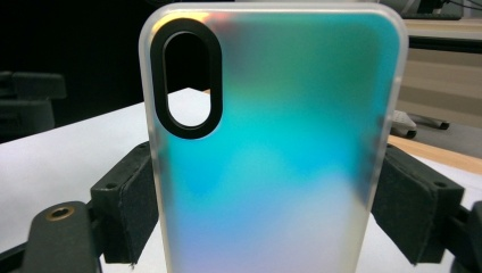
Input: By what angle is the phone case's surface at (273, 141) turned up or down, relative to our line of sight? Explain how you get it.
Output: Normal (right, down, forward): x=0.00, y=0.36, z=-0.93
Result: 23° down
